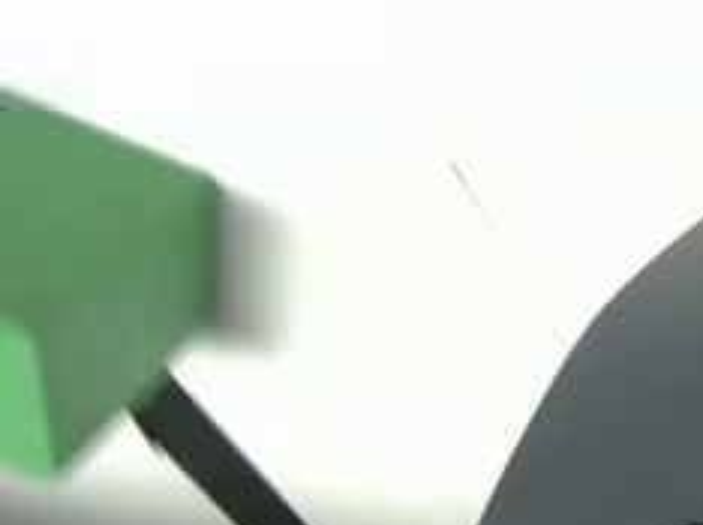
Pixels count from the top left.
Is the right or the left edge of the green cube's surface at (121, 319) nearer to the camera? Left.
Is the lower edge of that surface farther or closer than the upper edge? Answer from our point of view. Farther.
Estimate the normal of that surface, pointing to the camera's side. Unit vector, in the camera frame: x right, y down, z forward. (0.88, 0.37, -0.31)
